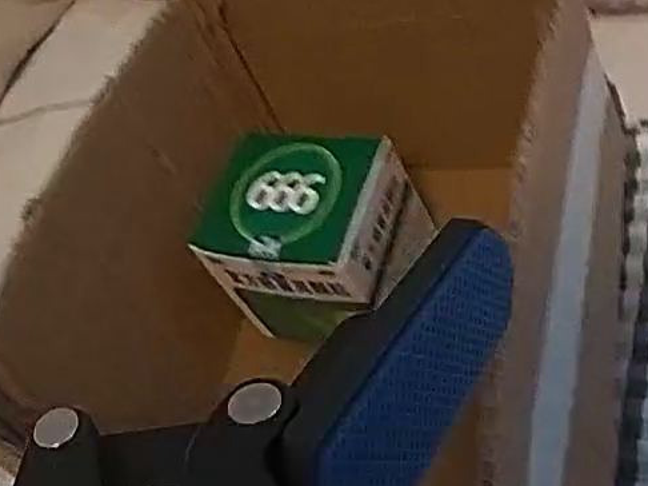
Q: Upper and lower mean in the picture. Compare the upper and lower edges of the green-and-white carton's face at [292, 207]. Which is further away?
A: the upper edge
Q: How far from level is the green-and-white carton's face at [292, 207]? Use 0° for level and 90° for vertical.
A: 3 deg
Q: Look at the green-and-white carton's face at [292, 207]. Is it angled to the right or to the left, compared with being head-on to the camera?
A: to the left
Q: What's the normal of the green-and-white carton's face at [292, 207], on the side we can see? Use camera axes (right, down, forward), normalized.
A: (-0.42, -0.56, -0.71)
